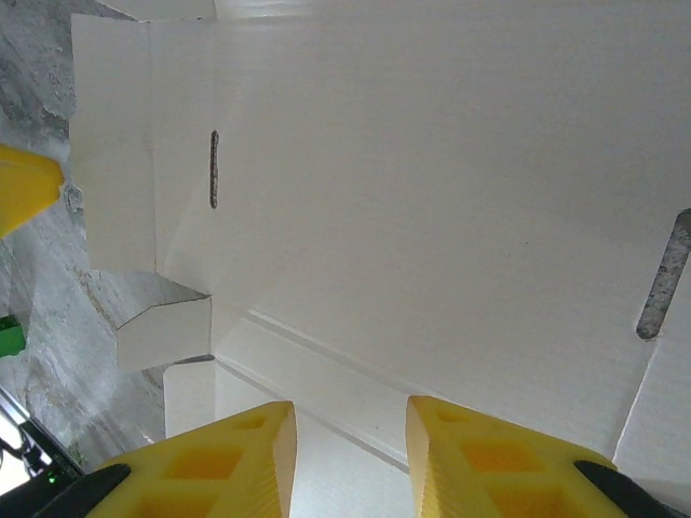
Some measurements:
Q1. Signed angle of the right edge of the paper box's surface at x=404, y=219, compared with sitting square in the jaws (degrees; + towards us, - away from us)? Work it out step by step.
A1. Normal (right, down, forward): x=-0.55, y=0.20, z=-0.81
Line between the fingertips: x=1.00, y=-0.02, z=-0.01
Result: 33

